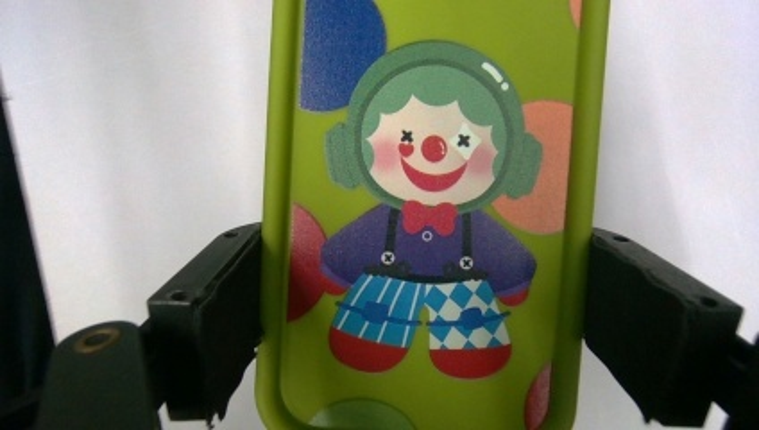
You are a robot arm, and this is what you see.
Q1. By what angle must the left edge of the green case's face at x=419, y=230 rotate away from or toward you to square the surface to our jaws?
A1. Turn it toward me by 2 deg.

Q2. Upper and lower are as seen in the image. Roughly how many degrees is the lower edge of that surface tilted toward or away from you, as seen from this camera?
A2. Away from me by 5 deg.

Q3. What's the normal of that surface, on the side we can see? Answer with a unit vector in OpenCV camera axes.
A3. x=-0.03, y=0.04, z=-1.00

